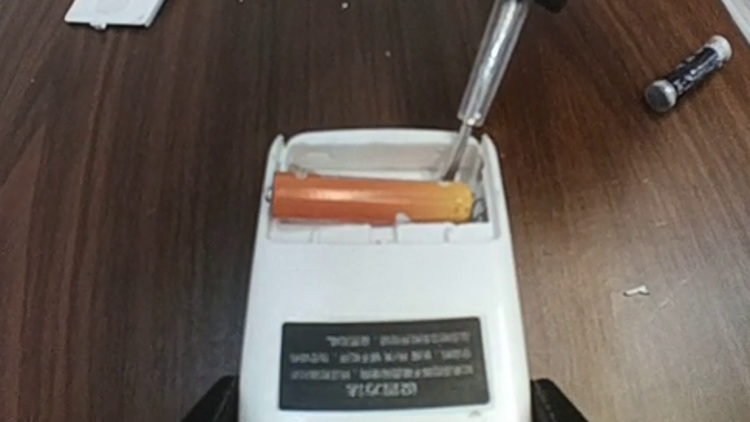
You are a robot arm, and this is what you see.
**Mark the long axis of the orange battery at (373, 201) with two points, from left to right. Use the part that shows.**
(273, 197) and (473, 203)

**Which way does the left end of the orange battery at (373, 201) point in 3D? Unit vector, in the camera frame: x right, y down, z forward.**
[-0.99, -0.02, -0.14]

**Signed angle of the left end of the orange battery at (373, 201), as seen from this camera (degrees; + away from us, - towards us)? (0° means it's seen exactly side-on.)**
-8

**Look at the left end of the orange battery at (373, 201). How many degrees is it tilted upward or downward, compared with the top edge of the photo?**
upward by 2 degrees

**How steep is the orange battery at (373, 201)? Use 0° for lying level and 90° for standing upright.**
12 degrees

